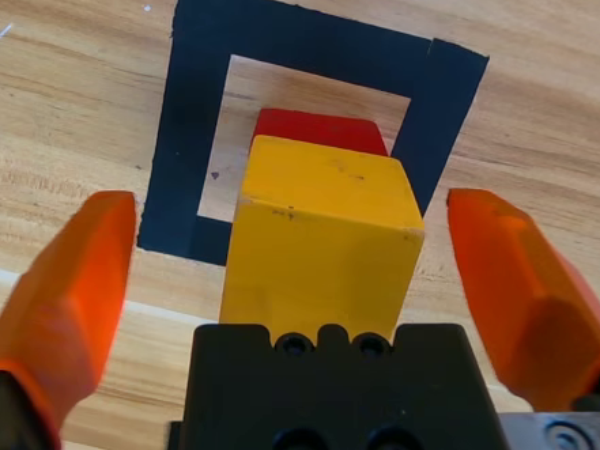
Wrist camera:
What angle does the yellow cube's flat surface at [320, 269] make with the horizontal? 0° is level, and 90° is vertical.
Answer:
3°
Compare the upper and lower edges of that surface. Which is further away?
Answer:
lower
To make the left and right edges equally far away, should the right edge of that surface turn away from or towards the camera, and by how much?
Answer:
turn it 2° away from the camera
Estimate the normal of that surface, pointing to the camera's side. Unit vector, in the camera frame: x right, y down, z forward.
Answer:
(-0.06, 0.47, -0.88)
